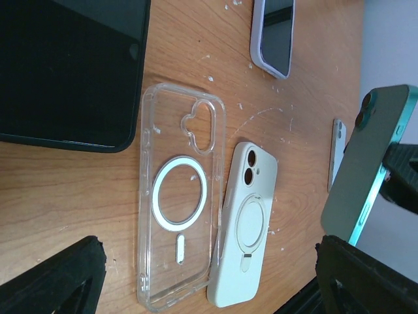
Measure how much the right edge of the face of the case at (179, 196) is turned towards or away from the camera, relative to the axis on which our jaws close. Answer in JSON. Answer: {"direction": "away", "degrees": 50}
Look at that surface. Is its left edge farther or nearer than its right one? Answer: Nearer.
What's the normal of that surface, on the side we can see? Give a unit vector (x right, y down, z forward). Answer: [0.76, 0.03, -0.65]
